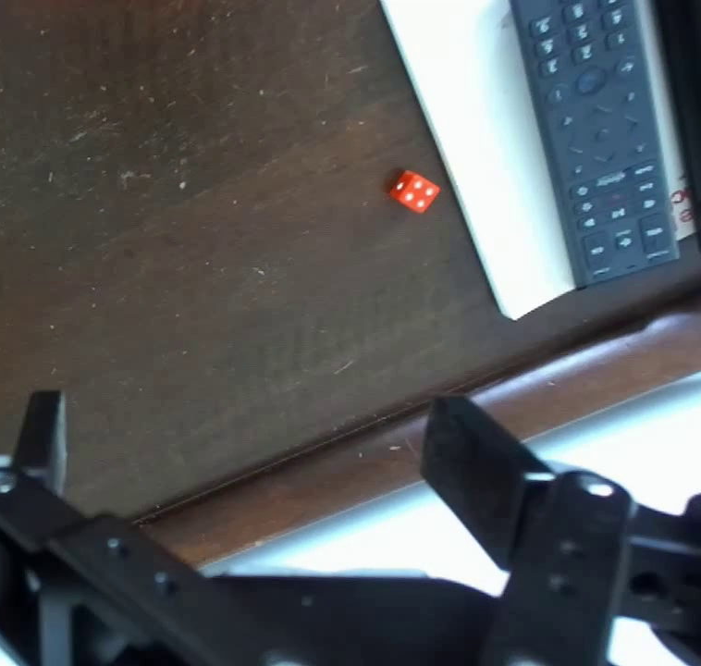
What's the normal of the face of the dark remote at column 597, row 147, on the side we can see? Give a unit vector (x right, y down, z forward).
[0.07, 0.51, -0.86]
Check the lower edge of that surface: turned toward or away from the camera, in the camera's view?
Away.
